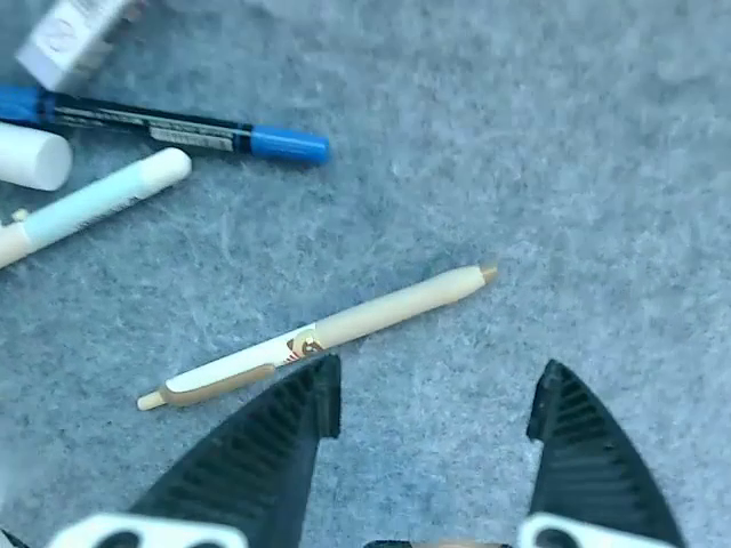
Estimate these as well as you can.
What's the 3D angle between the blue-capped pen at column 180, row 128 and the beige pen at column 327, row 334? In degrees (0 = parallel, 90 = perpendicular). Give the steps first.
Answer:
Ends: right column 328, row 153; left column 0, row 99
Axis, left to right (right, down, forward): (0.99, 0.17, -0.04)
Other ends: right column 496, row 267; left column 138, row 409
Other axis, left to right: (0.91, -0.37, -0.17)
Result: 33°
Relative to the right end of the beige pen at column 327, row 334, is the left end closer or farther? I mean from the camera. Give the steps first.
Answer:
Ends: left column 138, row 409; right column 496, row 267
Axis, right to left (right, down, forward): (-0.91, 0.37, 0.17)
Result: Farther
